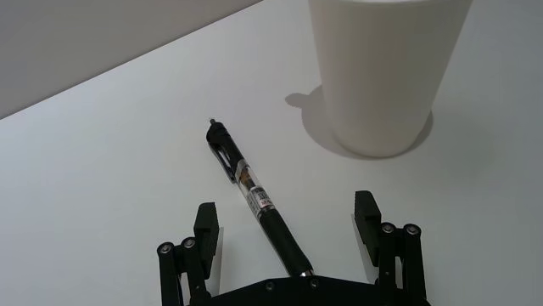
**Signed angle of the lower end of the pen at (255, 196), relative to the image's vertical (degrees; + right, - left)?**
32

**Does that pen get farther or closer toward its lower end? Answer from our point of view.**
closer

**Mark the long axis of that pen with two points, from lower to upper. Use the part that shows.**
(307, 278) and (208, 121)

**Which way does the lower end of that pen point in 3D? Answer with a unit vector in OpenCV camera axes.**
[0.48, 0.61, -0.62]

